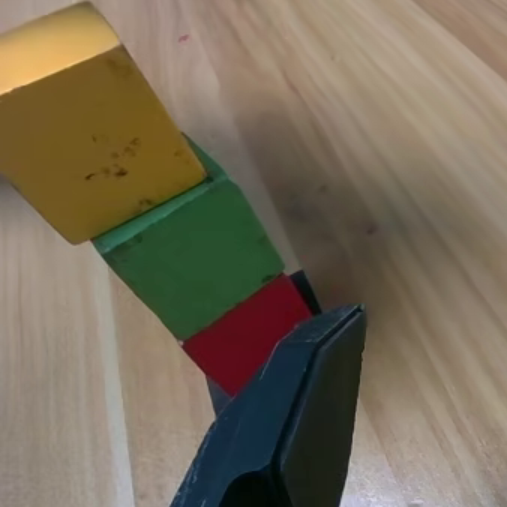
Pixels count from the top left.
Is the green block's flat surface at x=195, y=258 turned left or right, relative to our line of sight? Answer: right
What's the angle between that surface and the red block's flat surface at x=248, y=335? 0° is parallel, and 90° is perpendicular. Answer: 4 degrees
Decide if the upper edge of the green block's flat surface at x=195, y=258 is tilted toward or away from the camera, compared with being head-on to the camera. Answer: toward
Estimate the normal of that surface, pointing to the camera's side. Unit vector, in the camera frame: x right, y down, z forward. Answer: (0.40, 0.44, -0.81)
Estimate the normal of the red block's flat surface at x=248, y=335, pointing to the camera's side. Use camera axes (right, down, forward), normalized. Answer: (0.39, 0.50, -0.77)
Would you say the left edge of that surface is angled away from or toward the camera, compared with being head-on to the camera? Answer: toward
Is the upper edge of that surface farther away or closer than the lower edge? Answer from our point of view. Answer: closer
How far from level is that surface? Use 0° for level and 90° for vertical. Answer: 89 degrees
